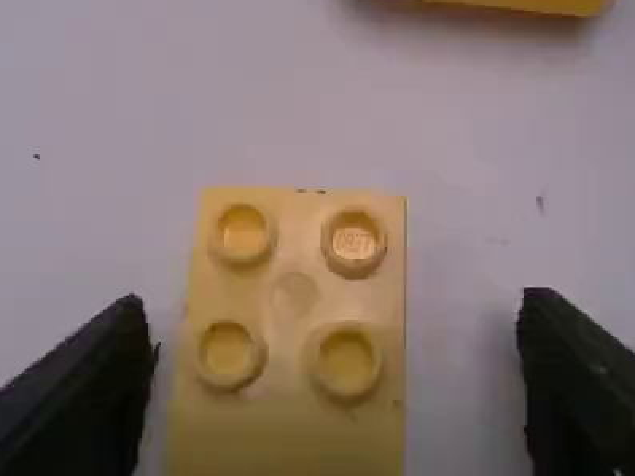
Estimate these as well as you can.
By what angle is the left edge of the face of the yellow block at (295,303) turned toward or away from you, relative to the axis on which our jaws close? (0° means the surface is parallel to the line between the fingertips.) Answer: 4° away from me
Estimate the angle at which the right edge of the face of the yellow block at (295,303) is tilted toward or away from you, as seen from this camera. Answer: 7° toward me
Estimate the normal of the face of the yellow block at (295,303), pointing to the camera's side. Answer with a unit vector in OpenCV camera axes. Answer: (-0.09, -0.14, -0.99)
